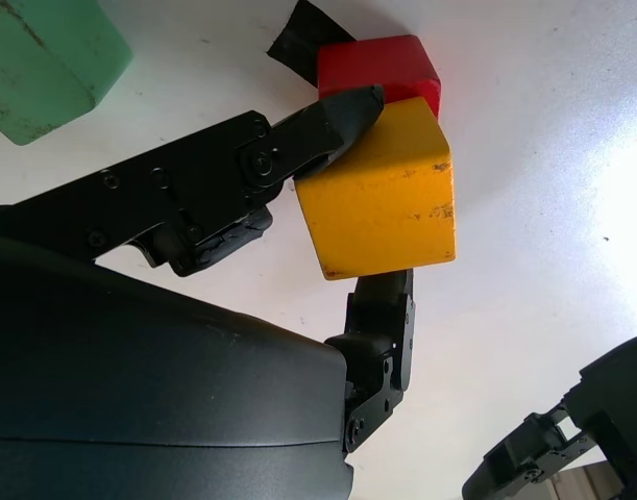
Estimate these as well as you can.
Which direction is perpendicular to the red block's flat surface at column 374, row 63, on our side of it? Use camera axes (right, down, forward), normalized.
[-0.11, -0.70, -0.70]
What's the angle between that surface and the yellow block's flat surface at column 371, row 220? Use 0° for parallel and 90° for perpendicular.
85°
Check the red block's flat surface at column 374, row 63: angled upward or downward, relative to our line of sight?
Up
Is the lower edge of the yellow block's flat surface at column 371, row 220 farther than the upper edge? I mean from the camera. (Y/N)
Y
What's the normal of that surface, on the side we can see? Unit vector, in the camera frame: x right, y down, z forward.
[0.00, 0.64, -0.77]
